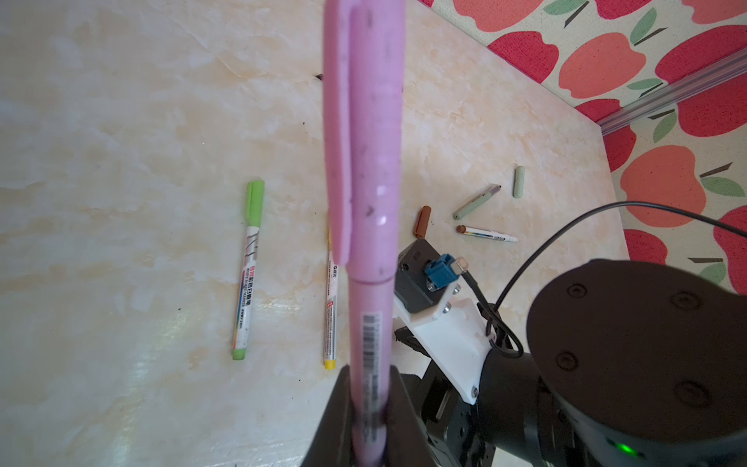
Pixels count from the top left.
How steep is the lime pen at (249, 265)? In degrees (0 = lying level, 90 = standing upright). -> 0°.
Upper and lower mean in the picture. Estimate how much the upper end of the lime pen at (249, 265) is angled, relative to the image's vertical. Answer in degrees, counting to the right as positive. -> 6
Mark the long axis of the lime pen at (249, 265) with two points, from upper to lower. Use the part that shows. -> (257, 179) and (239, 359)
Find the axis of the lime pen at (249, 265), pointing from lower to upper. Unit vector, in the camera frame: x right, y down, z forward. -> x=-0.02, y=-0.97, z=0.24
